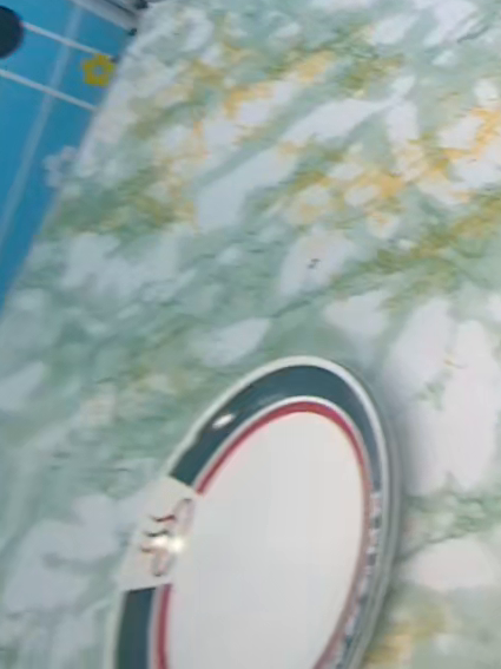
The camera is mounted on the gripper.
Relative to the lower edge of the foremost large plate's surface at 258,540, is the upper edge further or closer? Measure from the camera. Further.
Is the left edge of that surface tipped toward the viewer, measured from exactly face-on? No.
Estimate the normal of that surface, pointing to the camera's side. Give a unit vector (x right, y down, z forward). [-0.70, -0.26, -0.67]
